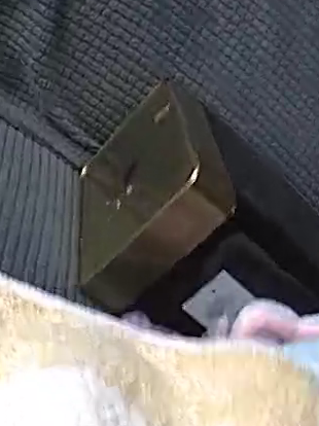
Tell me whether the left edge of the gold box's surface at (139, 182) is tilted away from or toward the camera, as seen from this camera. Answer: Away from the camera
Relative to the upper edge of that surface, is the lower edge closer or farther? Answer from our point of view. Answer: Closer
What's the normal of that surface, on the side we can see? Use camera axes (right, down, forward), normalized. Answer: x=-0.70, y=-0.56, z=-0.44
